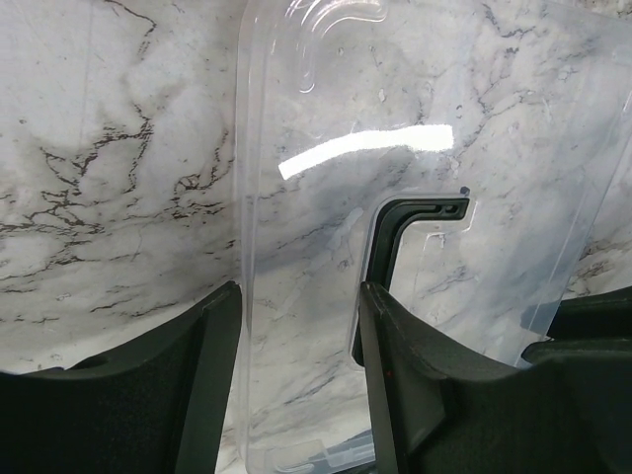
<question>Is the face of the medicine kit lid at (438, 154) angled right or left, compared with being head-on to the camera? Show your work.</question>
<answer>Normal (right, down, forward): [0.41, 0.47, -0.78]
Result: right</answer>
